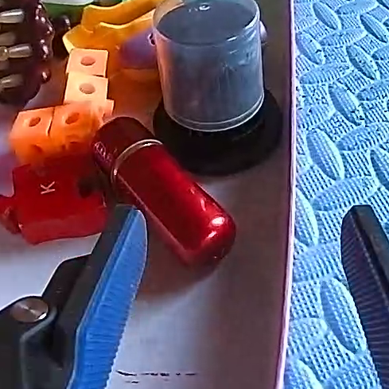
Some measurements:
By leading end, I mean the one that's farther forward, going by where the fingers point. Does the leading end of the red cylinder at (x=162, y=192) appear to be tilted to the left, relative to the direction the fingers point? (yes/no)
yes

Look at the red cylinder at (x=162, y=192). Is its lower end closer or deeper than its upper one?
closer

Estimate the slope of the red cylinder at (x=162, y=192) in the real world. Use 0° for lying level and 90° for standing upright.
4 degrees

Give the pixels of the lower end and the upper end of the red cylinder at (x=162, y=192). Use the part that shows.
(x=223, y=257) and (x=102, y=125)

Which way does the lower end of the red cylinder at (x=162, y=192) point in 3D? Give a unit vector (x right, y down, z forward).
[0.63, 0.64, -0.44]

